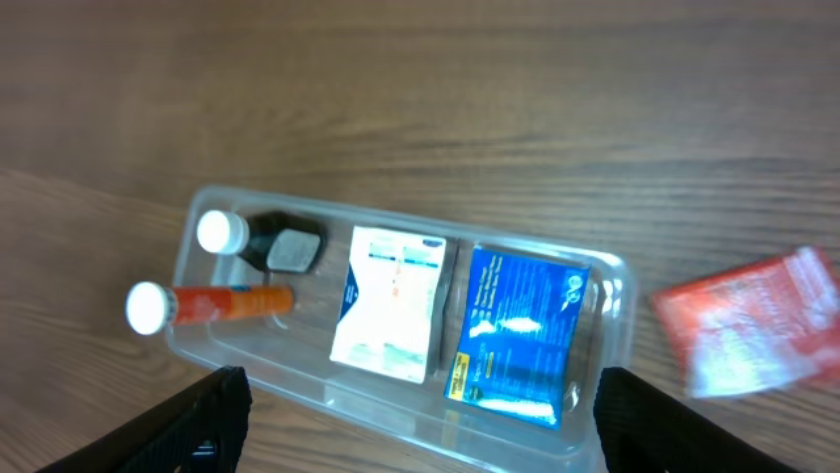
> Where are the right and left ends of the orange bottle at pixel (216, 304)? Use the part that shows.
(293, 297) and (126, 312)
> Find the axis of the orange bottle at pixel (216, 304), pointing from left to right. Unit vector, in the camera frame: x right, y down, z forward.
x=0.39, y=0.07, z=0.92
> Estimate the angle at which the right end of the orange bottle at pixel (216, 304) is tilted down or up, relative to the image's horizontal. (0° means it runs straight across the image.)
Up by 5°
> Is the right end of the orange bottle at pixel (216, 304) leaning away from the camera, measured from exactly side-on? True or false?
True
